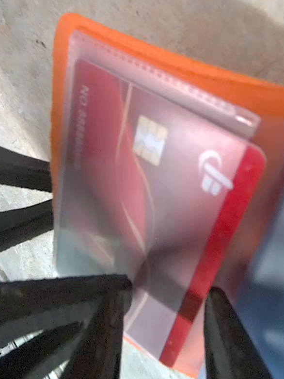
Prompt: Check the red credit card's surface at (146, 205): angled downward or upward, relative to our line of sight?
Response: Down

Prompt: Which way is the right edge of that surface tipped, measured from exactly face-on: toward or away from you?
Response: Toward

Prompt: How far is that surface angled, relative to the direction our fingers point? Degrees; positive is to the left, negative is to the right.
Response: 30

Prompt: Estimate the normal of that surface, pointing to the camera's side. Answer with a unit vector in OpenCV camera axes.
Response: x=-0.53, y=0.47, z=-0.71

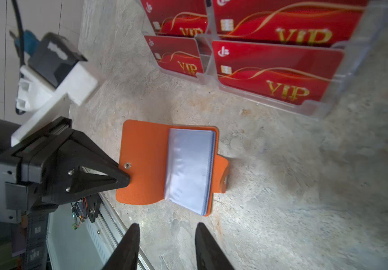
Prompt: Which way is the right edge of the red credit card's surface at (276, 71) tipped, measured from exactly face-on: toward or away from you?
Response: Toward

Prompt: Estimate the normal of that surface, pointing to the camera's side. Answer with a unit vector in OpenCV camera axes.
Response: x=-0.60, y=0.75, z=-0.29

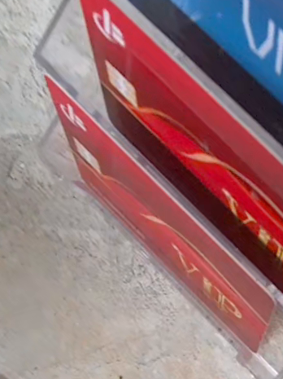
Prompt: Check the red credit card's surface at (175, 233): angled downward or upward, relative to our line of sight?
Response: Down

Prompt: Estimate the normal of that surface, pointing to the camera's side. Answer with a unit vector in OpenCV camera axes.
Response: x=-0.74, y=0.60, z=-0.30

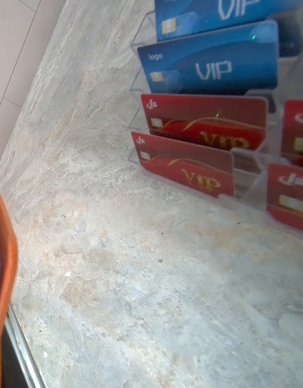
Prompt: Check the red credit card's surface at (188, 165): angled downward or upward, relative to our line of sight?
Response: Down

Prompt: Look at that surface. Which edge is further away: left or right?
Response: Left

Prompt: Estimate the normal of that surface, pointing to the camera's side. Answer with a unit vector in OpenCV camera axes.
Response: x=-0.69, y=0.59, z=-0.41

